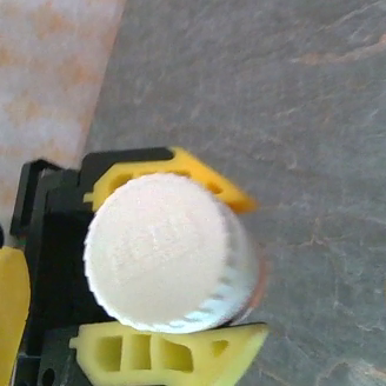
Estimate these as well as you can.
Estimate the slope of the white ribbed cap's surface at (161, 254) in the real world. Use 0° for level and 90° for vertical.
41 deg
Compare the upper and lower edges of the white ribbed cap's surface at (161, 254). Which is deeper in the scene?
Upper
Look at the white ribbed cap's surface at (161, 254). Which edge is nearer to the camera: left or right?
Right
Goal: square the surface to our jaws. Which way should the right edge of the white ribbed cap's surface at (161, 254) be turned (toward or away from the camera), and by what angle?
Turn it 8 deg away from the camera
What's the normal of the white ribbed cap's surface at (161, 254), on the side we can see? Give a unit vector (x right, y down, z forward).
x=-0.18, y=-0.30, z=-0.94
